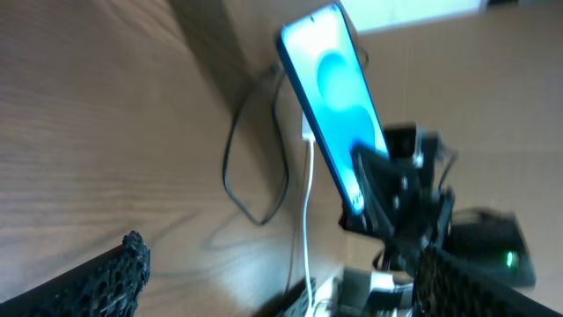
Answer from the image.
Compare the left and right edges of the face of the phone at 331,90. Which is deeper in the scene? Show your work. Normal (right, down, forward): (0.60, 0.09, -0.79)
Result: the right edge
